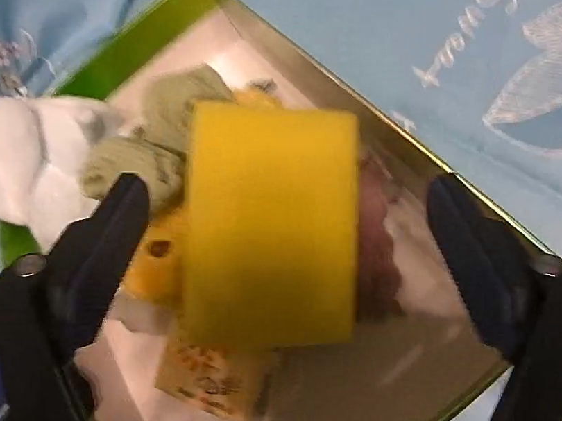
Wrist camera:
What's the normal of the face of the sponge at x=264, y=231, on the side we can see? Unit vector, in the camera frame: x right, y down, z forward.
[0.02, 0.06, -1.00]

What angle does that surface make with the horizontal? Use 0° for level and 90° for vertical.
36 degrees.

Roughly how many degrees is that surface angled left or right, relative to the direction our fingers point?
Right by 3 degrees.

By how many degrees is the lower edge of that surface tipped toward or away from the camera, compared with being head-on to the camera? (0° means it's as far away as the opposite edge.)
Away from the camera by 6 degrees.

